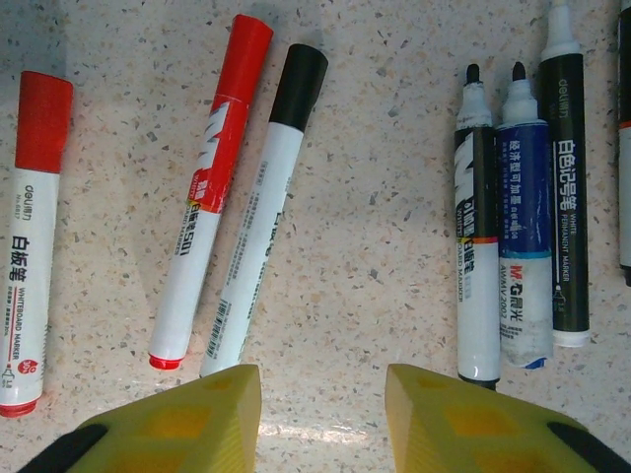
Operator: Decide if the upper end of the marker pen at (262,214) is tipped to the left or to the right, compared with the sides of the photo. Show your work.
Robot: Ends: upper (310,47); lower (215,378)
Result: Right
